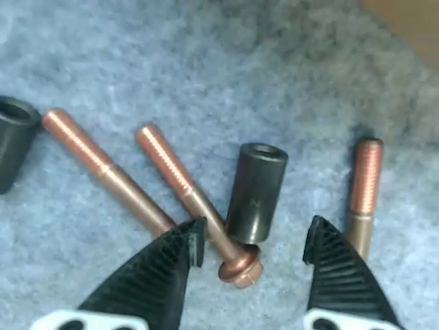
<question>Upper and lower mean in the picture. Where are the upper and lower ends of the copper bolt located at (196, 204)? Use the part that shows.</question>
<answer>(142, 127) and (252, 283)</answer>
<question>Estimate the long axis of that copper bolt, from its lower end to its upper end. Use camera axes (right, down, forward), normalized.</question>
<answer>[-0.54, -0.81, -0.21]</answer>
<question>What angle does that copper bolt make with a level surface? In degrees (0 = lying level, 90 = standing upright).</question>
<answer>3 degrees.</answer>
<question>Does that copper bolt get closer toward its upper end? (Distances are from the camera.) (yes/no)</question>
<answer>Yes.</answer>
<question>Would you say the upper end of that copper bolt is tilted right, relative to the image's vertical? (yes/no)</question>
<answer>No.</answer>
